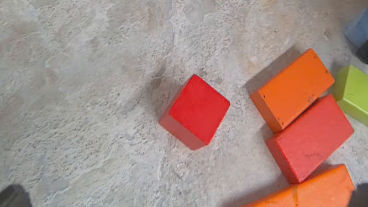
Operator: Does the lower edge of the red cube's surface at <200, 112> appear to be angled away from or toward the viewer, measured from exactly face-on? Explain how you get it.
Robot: Normal (right, down, forward): [0.22, -0.16, -0.96]
Result: toward
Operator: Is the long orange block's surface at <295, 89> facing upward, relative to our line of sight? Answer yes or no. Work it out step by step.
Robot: Normal (right, down, forward): [0.23, -0.19, -0.96]
Result: yes
